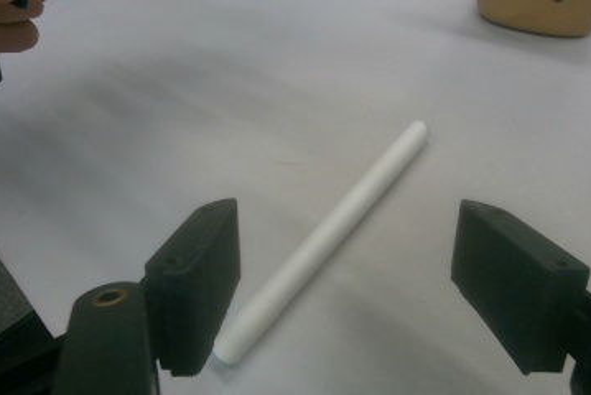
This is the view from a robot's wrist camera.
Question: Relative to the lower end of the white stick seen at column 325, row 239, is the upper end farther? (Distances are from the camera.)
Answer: yep

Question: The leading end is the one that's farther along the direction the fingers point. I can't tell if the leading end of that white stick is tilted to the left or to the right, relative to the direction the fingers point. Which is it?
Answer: right

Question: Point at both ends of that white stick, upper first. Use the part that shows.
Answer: column 424, row 124 and column 220, row 359

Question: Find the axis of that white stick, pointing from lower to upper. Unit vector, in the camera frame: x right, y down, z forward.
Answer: (0.65, -0.67, 0.36)

